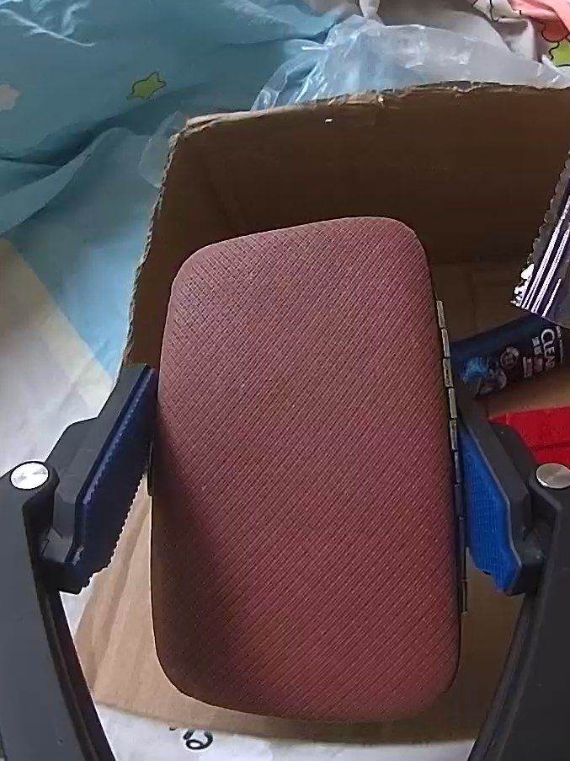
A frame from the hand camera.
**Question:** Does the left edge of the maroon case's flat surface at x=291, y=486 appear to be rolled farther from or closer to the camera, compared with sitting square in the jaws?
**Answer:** farther

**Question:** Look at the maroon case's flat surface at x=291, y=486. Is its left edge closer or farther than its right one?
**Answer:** farther

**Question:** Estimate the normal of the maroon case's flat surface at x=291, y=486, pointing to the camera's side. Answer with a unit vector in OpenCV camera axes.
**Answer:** (-0.29, -0.23, -0.93)

